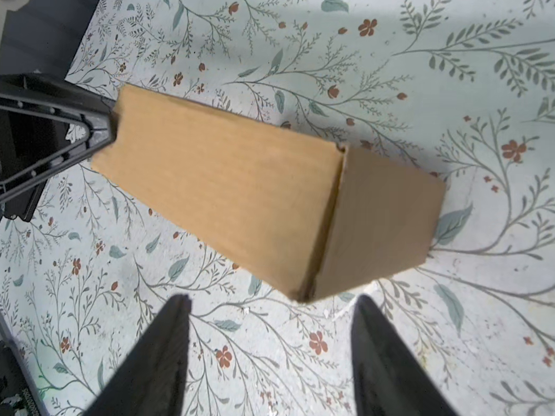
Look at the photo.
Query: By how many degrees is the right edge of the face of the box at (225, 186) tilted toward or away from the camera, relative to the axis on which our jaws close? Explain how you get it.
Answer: Normal (right, down, forward): x=-0.56, y=-0.03, z=-0.83
Line between the fingertips: x=1.00, y=-0.01, z=0.03
Result: 36 degrees toward the camera
